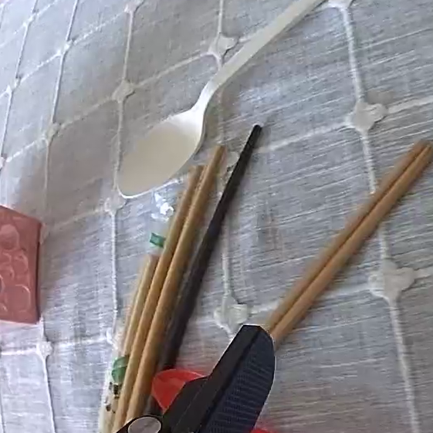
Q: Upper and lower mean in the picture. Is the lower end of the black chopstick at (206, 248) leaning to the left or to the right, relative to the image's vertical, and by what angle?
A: Left by 21°
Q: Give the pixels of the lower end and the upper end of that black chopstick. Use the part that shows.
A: (162, 373) and (259, 125)
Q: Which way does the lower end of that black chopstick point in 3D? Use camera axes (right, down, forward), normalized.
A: x=-0.39, y=0.92, z=0.00
